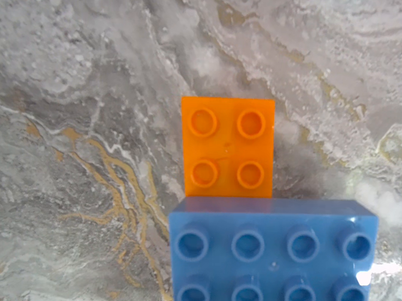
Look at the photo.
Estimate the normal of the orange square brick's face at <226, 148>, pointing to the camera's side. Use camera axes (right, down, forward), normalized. x=-0.18, y=0.06, z=-0.98
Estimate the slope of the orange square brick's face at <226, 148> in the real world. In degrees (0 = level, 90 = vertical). 2 degrees
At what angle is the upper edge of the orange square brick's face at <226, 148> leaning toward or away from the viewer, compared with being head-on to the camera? toward by 3 degrees
